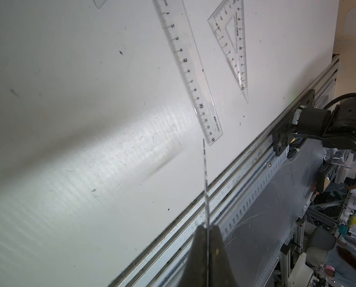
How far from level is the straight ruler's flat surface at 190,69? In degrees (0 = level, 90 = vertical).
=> 0 degrees.
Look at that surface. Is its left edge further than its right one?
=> No.
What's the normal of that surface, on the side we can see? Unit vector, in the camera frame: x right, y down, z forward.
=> x=0.51, y=0.27, z=-0.82
